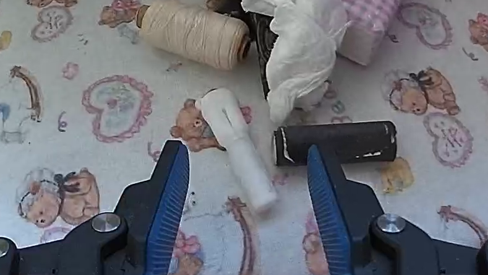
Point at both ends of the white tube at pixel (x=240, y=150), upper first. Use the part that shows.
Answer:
(x=211, y=90) and (x=269, y=210)
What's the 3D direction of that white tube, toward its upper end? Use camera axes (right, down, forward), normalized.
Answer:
x=-0.43, y=-0.87, z=0.25
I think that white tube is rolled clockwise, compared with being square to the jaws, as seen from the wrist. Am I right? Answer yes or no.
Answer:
no
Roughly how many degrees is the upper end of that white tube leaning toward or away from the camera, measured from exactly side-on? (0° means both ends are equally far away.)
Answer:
away from the camera by 13 degrees
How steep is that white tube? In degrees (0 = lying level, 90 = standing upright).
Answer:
9 degrees
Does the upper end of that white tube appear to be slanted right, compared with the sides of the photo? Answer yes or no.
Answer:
no
